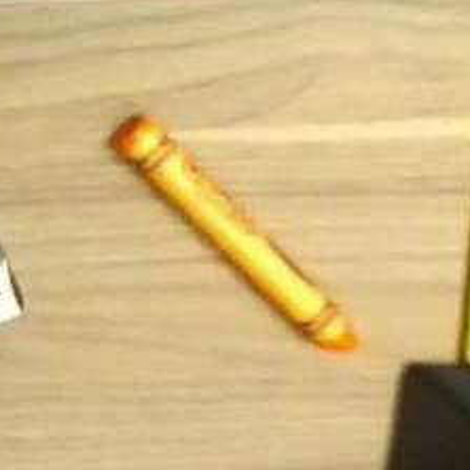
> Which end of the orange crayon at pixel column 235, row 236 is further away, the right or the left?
the right end
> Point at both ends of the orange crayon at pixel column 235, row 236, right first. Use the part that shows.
column 351, row 352 and column 123, row 124
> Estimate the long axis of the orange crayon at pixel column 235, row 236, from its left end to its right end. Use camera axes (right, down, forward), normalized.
x=0.63, y=0.66, z=0.41
